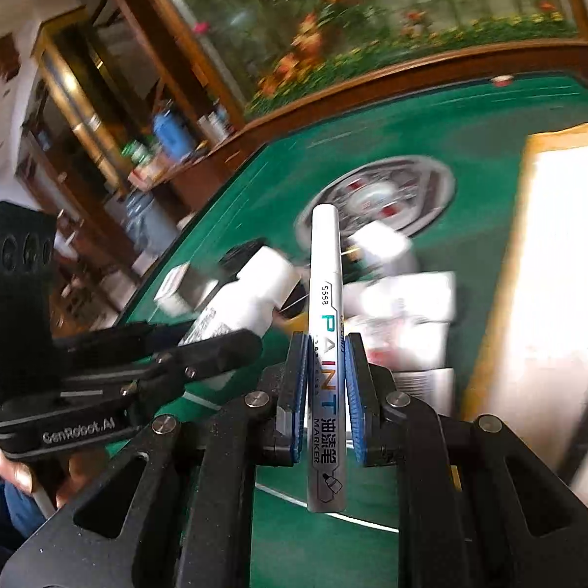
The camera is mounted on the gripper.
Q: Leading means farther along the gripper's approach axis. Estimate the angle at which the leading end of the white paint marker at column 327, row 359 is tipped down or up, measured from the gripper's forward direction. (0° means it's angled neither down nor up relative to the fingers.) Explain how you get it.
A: Ends: upper column 324, row 204; lower column 330, row 513
Axis, lower to upper (right, down, forward): (0.04, -0.88, 0.48)
Fingers: (0.09, -0.33, 0.94)
Result: 42 degrees up
